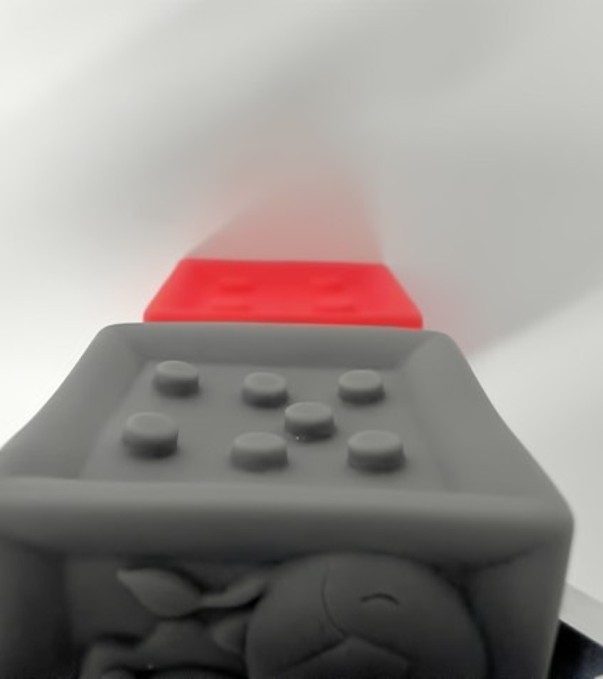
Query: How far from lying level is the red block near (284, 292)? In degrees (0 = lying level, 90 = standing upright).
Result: 1 deg
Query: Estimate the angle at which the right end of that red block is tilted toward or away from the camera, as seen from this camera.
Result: 1 deg away
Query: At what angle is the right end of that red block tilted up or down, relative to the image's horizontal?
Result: 2 deg down
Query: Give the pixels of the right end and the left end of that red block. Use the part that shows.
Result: (423, 295) and (145, 288)
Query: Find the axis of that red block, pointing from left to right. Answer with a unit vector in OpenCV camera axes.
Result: x=1.00, y=0.03, z=0.04
